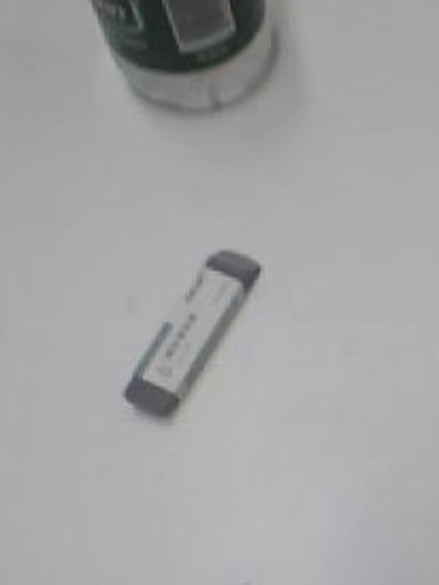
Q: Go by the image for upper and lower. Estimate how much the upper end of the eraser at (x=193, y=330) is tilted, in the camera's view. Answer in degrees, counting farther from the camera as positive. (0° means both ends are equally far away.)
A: 18
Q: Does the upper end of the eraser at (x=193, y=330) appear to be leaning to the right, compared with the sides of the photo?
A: yes
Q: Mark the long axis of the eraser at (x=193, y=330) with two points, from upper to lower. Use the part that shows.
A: (x=242, y=252) and (x=143, y=409)
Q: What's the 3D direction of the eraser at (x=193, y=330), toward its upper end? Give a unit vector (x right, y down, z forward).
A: x=0.49, y=-0.80, z=0.35
